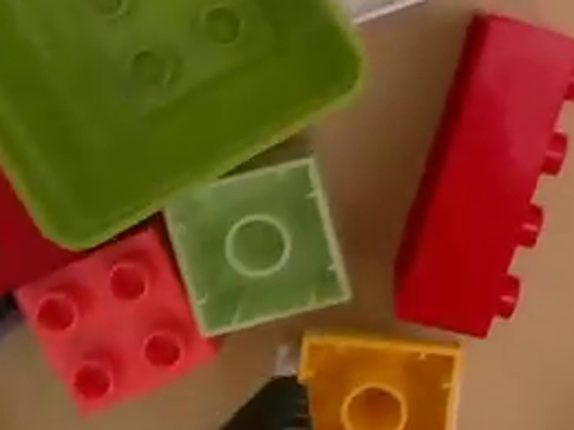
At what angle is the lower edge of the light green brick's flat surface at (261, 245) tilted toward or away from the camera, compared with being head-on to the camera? 20 degrees away from the camera
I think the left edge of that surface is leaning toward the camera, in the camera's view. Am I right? no
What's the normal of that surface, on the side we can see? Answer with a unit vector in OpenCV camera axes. (-0.13, 0.31, -0.94)
